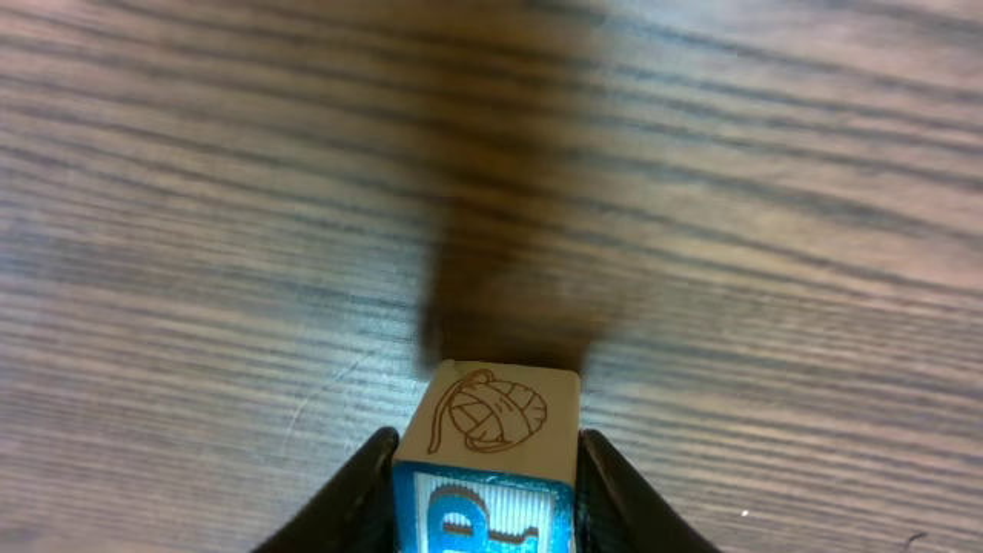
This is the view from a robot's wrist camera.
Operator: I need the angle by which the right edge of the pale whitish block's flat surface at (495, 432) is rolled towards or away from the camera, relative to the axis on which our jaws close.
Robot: away by 3°
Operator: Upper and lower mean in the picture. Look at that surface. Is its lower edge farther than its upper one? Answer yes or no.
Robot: no
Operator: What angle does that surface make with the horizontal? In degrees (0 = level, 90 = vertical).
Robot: 89°
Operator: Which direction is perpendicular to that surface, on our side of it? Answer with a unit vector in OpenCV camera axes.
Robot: x=0.06, y=-0.92, z=-0.40
